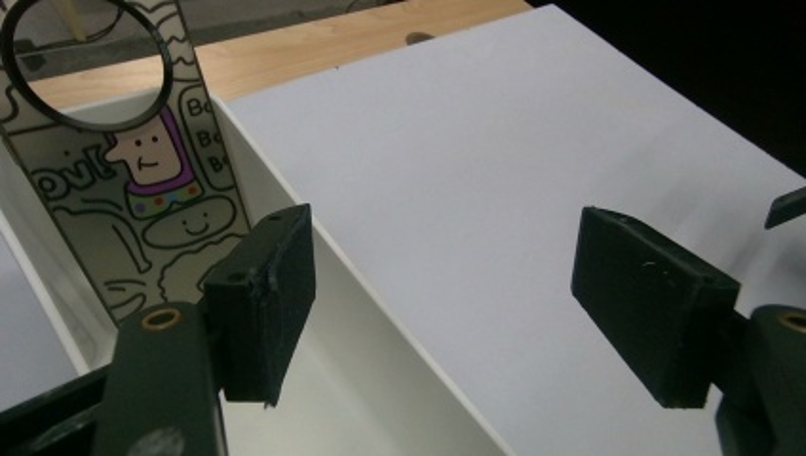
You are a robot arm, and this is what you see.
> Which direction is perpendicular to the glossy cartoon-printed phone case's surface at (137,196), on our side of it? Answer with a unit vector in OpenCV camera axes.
(0.60, 0.34, -0.73)
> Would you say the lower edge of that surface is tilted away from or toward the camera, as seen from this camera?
away
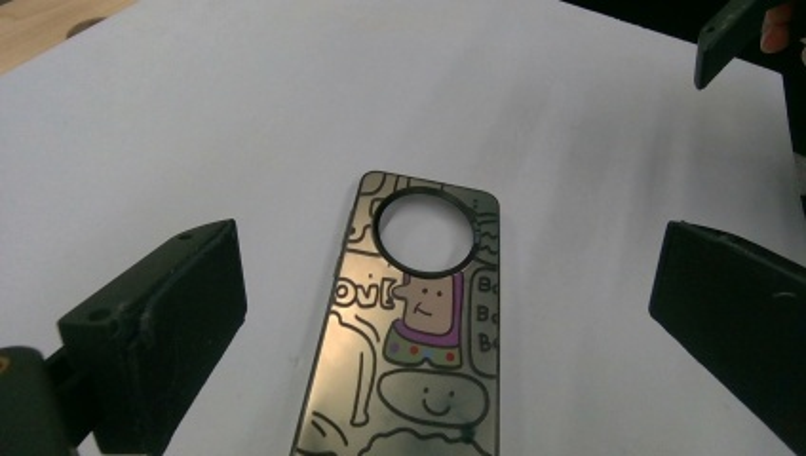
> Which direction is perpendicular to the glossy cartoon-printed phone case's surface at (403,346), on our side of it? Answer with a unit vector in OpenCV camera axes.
(0.12, -0.55, -0.82)
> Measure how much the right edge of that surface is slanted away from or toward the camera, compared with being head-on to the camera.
7° away
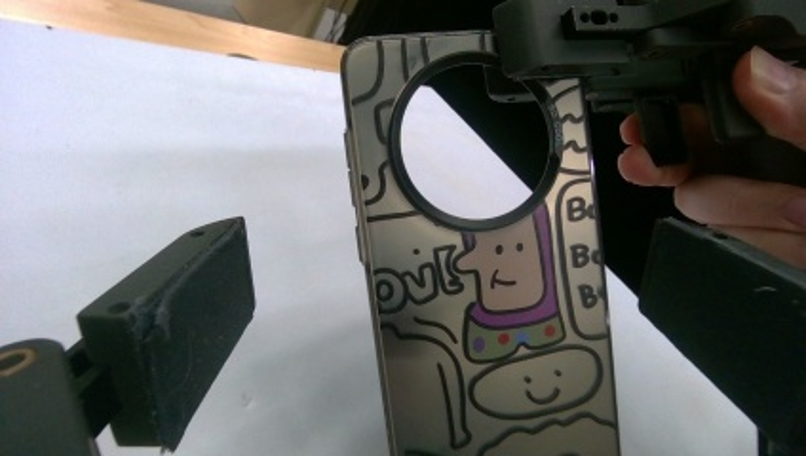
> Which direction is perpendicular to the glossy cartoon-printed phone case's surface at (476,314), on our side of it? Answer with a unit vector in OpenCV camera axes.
(0.12, 0.02, -0.99)
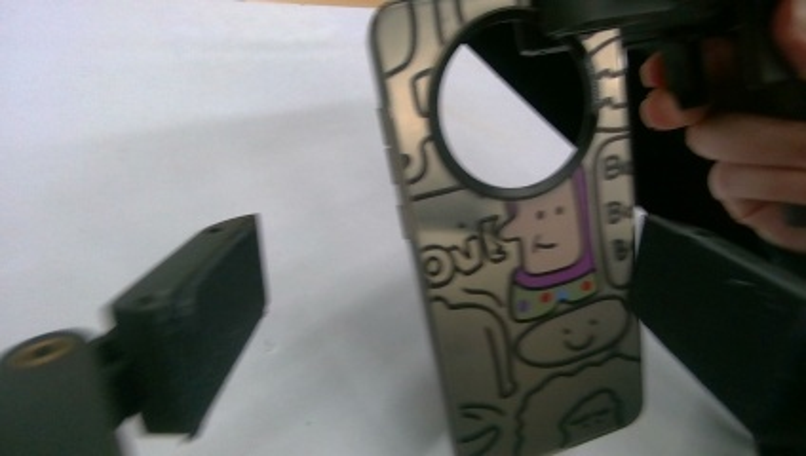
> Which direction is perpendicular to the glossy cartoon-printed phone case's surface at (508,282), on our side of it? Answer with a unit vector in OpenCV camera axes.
(0.20, 0.18, -0.96)
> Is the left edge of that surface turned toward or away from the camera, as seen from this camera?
toward
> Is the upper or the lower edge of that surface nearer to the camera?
upper
